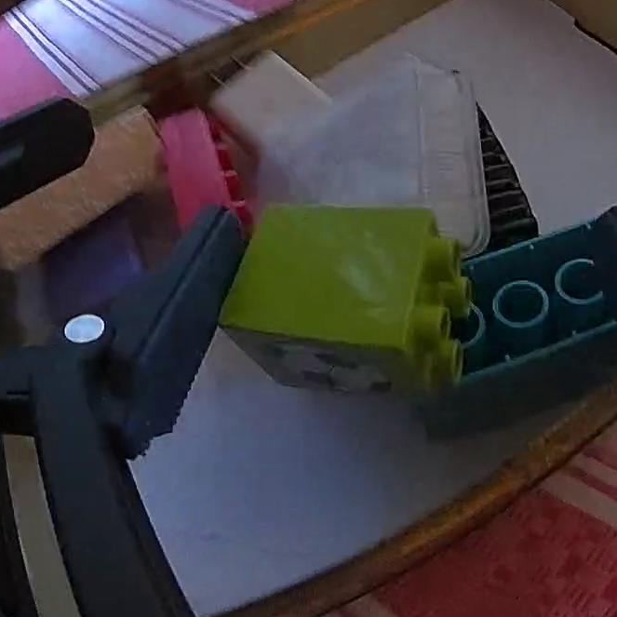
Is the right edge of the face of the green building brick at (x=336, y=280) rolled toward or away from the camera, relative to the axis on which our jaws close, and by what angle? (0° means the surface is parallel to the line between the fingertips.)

Toward the camera by 7 deg.

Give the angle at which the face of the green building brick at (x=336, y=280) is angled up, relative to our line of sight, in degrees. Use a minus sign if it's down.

28

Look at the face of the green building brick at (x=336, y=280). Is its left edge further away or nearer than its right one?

Further away.

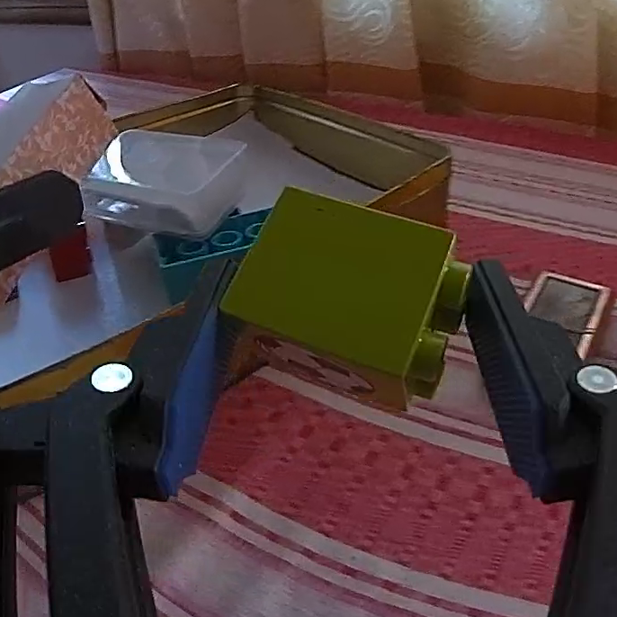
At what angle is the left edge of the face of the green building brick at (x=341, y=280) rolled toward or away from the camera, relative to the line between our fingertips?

Away from the camera by 9 deg.

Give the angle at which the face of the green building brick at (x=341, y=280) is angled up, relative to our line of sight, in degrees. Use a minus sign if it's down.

23

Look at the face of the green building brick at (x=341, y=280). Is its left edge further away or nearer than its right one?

Further away.

